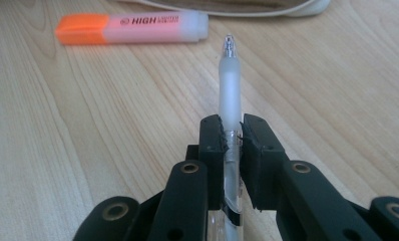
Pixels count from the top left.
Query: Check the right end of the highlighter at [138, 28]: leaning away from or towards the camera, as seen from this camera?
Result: Towards.
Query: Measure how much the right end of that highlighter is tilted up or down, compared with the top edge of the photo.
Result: 3 degrees up.
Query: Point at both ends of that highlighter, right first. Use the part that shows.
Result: [208, 25] and [55, 32]
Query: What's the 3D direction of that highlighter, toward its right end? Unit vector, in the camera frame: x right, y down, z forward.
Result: (0.99, 0.00, -0.14)
